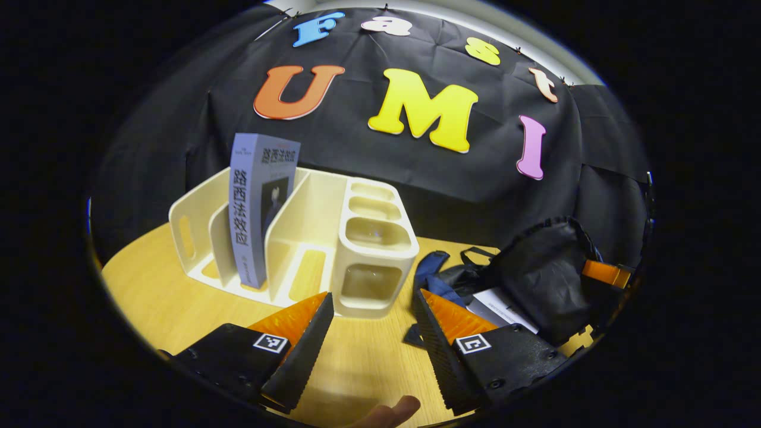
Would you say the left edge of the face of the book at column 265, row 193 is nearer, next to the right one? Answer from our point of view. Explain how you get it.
Normal (right, down, forward): (0.97, 0.16, 0.17)
Result: Yes
